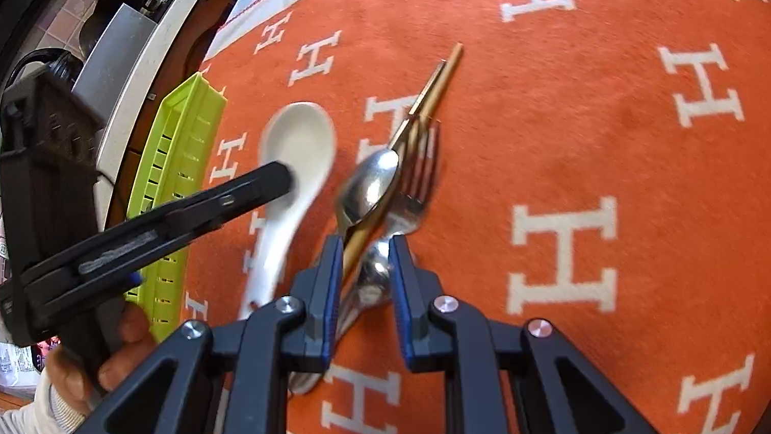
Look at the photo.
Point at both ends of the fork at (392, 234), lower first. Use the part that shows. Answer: (338, 343) and (440, 122)
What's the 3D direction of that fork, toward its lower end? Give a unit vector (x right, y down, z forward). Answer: (-0.41, 0.91, -0.10)
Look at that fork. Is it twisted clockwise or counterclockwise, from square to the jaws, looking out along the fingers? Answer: Clockwise.
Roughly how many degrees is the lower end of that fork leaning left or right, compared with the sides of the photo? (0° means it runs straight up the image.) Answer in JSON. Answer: {"direction": "left", "degrees": 25}
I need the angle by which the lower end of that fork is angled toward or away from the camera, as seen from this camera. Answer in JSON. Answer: {"direction": "toward", "degrees": 4}
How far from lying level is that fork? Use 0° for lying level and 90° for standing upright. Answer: 5 degrees.
